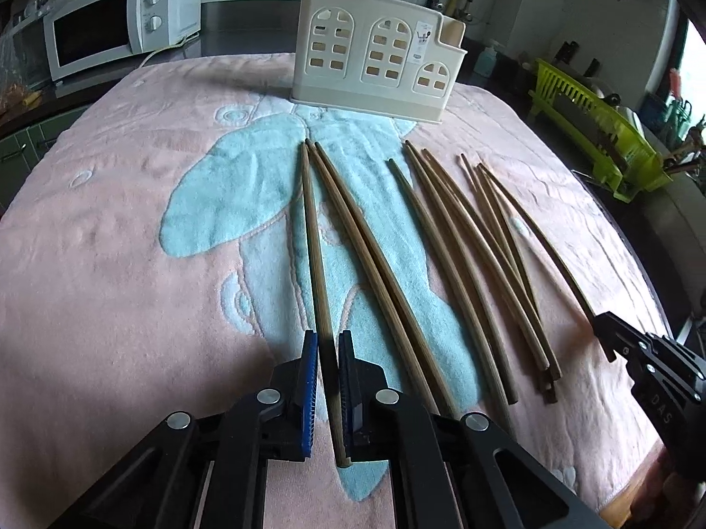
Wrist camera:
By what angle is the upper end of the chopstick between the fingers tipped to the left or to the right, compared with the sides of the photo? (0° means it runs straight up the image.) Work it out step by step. Ends: upper (302, 142); lower (342, 467)
Result: Left by 7°
